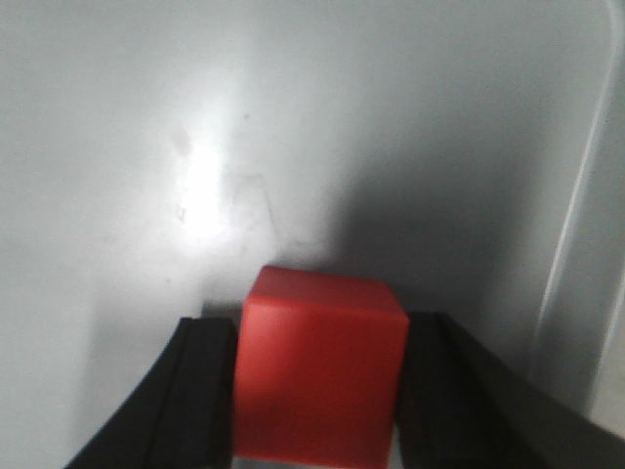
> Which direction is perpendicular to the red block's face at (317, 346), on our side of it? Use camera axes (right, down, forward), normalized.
x=0.03, y=0.04, z=-1.00
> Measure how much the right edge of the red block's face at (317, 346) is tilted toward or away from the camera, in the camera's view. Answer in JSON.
{"direction": "away", "degrees": 2}
